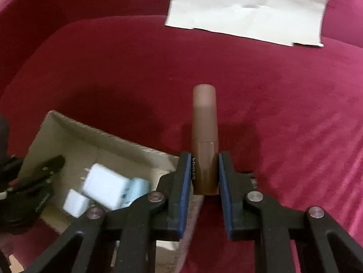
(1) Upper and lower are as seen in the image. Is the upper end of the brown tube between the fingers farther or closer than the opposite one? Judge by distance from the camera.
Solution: Farther
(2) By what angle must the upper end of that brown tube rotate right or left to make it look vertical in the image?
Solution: 0°
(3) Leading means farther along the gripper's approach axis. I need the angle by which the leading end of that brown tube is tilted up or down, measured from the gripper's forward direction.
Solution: Up by 52°
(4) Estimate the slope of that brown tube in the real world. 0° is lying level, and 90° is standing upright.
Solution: 8°
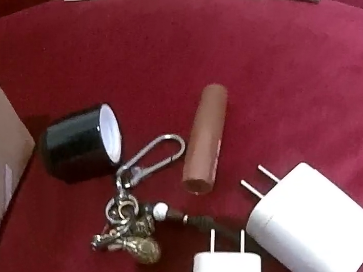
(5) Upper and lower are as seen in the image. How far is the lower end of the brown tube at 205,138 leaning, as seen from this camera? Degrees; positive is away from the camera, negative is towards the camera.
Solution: -41
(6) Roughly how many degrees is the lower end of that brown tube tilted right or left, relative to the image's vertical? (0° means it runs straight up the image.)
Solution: Left by 11°
